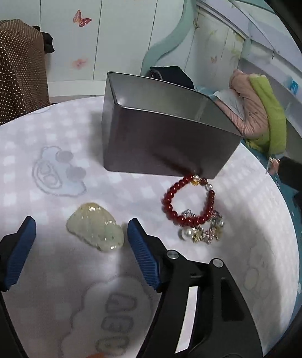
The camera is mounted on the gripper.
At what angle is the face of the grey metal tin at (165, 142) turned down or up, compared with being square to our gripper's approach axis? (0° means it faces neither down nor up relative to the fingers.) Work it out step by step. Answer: Normal (right, down, forward): x=0.18, y=0.79, z=-0.59
Fingers: x=-0.39, y=-0.27, z=0.88
Result: Down by 36 degrees
